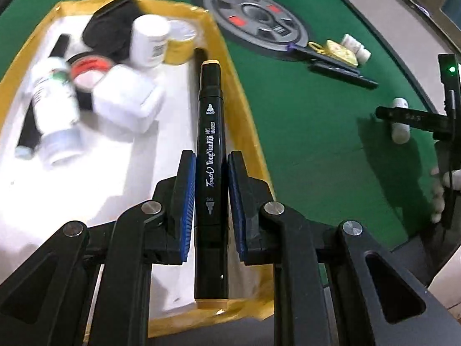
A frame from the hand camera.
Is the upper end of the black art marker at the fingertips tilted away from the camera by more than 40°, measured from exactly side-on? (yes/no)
No
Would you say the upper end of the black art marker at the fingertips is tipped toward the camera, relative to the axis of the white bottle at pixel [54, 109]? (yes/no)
No
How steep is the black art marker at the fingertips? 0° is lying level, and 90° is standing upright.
4°
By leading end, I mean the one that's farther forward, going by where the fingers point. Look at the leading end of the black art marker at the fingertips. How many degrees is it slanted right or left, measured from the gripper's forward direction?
Right by 1°
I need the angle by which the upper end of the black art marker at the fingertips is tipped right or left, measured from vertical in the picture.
Right by 1°
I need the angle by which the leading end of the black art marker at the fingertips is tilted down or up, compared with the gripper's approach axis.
Up by 34°
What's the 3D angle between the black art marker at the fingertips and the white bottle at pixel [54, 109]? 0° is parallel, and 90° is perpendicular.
31°
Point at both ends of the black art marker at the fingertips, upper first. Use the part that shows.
[213, 60] and [210, 299]
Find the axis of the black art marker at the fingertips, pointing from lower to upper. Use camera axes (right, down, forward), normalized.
(-0.03, -0.92, 0.38)
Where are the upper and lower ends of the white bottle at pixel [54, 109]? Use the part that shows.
[49, 57] and [64, 162]
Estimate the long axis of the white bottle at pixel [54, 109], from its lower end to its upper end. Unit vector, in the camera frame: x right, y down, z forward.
(-0.34, -0.94, -0.05)
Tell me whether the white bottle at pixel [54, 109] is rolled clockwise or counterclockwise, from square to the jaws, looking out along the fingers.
Counterclockwise
